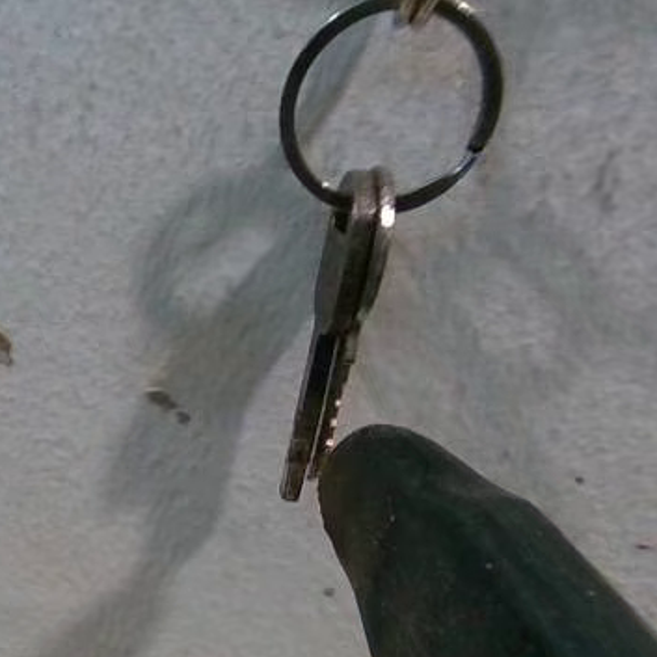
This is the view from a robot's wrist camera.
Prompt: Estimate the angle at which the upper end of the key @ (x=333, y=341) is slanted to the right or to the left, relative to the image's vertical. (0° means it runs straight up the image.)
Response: 14 deg right

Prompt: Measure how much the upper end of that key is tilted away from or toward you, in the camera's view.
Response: 28 deg toward

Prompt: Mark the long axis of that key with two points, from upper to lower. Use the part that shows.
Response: (x=376, y=167) and (x=293, y=501)

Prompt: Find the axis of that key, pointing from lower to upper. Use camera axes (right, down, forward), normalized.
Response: x=0.19, y=-0.88, z=-0.44

